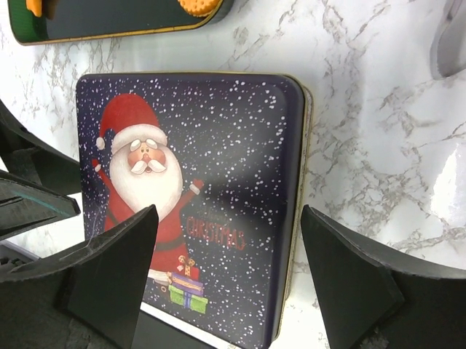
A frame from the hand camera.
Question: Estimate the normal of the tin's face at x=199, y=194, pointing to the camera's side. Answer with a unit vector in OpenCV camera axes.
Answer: [-0.45, 0.17, -0.88]

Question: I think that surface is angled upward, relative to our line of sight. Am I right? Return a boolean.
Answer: false

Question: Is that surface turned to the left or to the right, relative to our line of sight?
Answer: left

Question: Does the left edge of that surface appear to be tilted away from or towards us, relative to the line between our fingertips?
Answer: away

